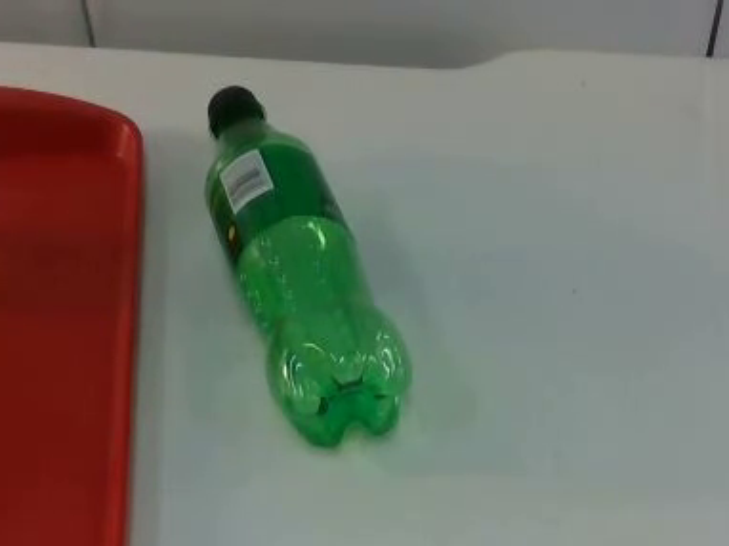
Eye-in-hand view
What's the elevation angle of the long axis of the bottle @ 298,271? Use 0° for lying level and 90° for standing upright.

7°

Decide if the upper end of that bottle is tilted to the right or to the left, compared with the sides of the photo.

left

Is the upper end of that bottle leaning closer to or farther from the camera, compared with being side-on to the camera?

farther

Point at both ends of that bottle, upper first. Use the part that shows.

223,90 and 368,439

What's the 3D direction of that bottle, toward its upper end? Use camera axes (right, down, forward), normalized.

x=-0.32, y=-0.69, z=0.65

